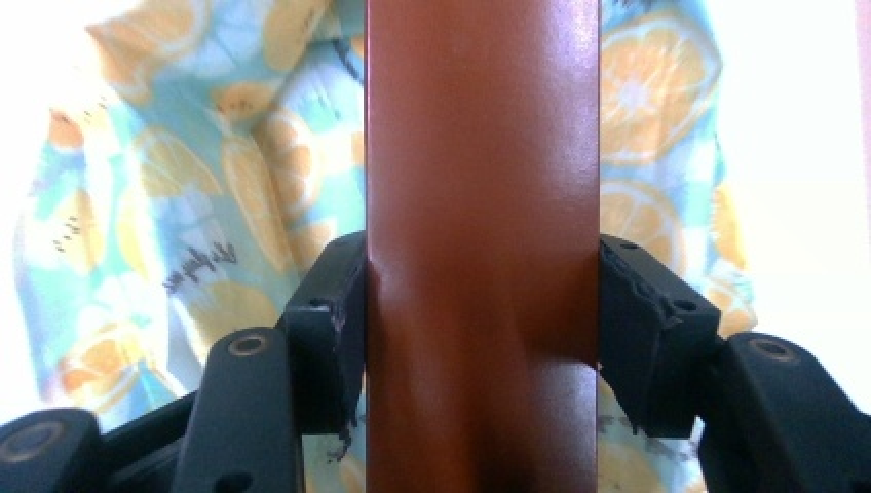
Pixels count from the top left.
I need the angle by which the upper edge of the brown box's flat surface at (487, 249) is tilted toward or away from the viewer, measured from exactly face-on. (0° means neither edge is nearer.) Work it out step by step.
Normal (right, down, forward): (0.02, 0.01, -1.00)
Result: Toward by 1 degree
